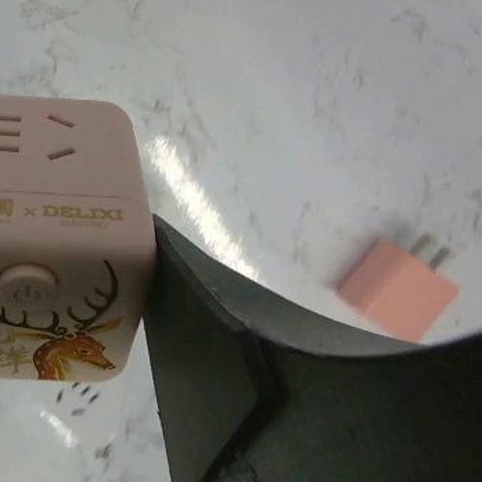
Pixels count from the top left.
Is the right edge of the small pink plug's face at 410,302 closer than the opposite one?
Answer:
no
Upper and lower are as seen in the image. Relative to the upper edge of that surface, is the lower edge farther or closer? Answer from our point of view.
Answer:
farther
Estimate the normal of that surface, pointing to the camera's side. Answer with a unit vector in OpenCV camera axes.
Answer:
x=0.24, y=0.27, z=-0.93
